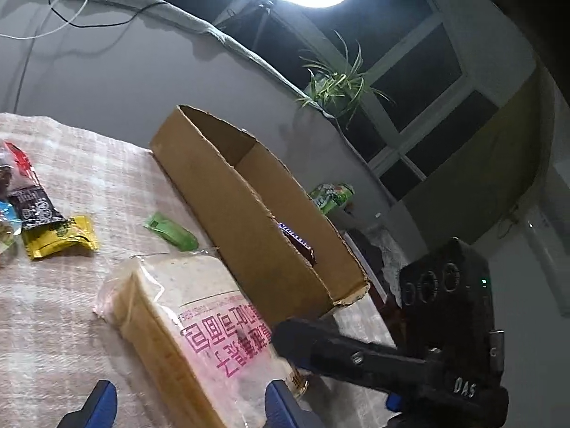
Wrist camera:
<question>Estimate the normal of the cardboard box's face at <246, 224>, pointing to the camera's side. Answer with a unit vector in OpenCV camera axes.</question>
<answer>[-0.52, 0.00, -0.85]</answer>
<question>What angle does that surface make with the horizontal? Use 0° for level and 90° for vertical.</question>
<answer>83°.</answer>
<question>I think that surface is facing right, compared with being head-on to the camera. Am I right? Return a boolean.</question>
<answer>False</answer>
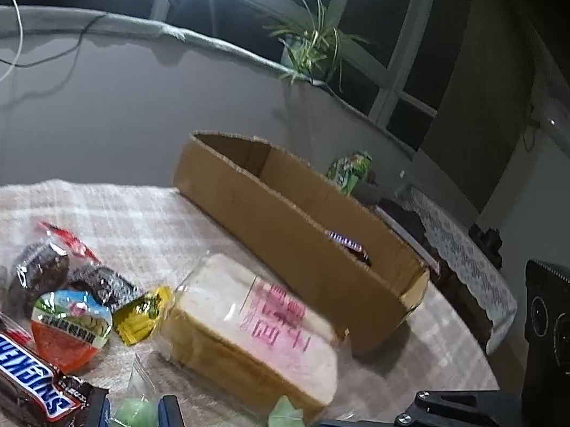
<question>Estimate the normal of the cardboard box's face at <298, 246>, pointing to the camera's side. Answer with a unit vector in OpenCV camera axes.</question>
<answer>[-0.53, 0.19, -0.83]</answer>
